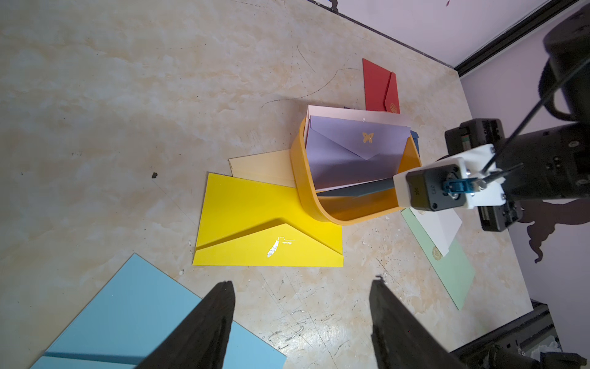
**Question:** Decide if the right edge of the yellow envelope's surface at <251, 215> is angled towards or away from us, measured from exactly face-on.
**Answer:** away

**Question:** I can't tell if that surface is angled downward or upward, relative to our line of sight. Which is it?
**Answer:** up

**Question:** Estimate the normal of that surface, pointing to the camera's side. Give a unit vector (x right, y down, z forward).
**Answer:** x=0.42, y=-0.26, z=-0.87

